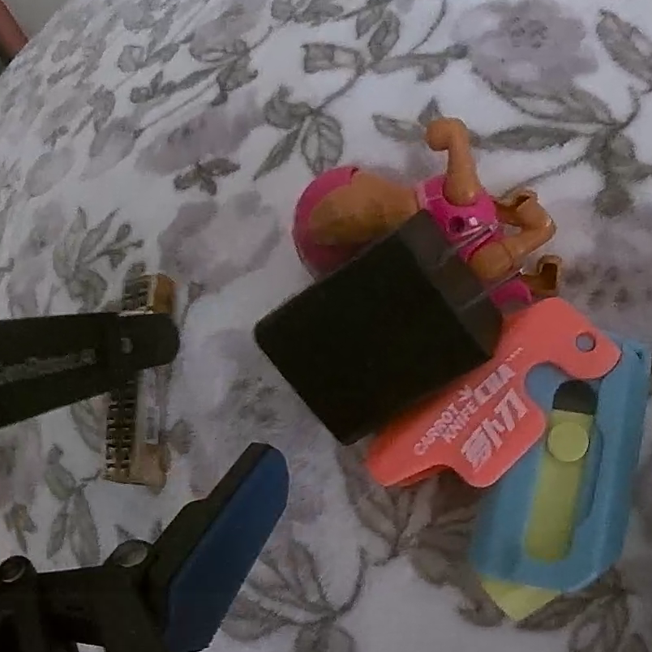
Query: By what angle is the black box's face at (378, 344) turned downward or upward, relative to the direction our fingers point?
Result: 6 degrees downward
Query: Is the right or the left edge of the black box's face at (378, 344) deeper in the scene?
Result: the left edge
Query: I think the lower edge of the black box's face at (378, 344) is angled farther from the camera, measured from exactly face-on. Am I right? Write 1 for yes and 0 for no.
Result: 1
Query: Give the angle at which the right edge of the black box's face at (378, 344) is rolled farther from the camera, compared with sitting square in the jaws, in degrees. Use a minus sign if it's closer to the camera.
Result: -1
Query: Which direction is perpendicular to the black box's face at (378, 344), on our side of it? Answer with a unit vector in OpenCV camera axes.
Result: (-0.31, 0.40, -0.86)
